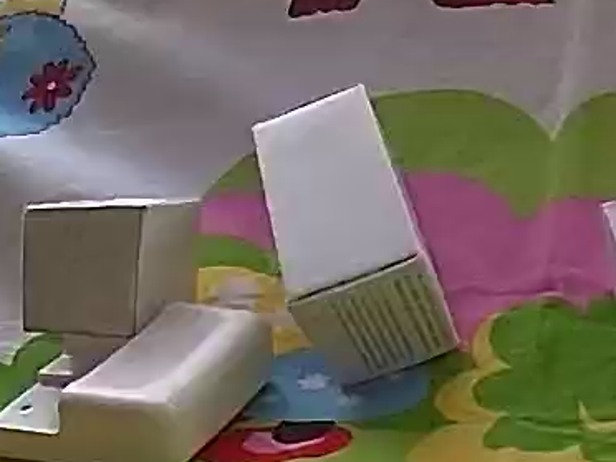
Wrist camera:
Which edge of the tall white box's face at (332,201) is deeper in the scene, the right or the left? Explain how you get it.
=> Normal (right, down, forward): [-0.36, -0.63, -0.69]
Result: left
